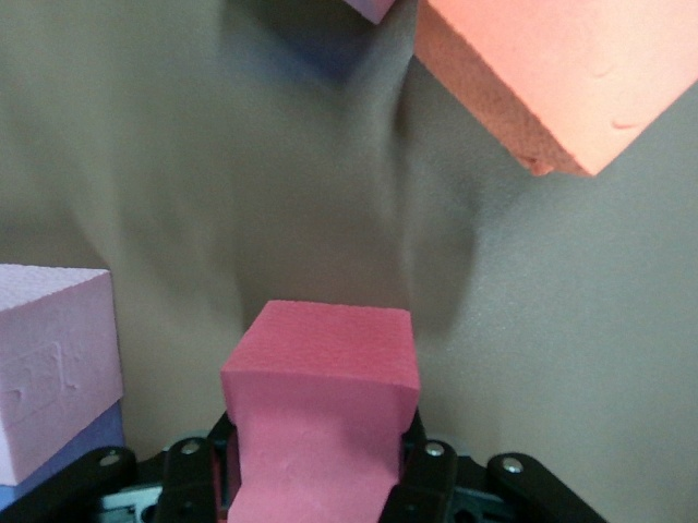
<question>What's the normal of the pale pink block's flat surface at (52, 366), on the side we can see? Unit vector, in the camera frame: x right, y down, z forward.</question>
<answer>(0.99, 0.07, -0.12)</answer>
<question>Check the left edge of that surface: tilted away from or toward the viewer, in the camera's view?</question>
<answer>Toward the viewer</answer>
